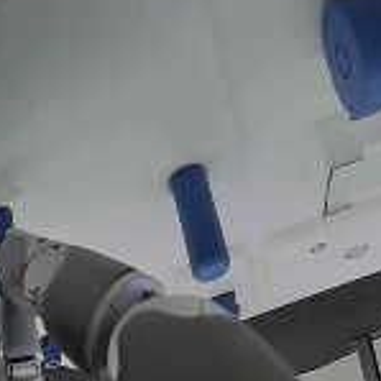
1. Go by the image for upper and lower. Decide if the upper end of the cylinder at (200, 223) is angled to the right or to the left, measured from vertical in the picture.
To the left.
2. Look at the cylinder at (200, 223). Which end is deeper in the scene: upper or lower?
The upper end.
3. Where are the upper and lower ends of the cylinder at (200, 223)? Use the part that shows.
(183, 167) and (215, 279)
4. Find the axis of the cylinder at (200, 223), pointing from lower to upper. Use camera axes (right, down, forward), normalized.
[-0.29, -0.80, 0.53]
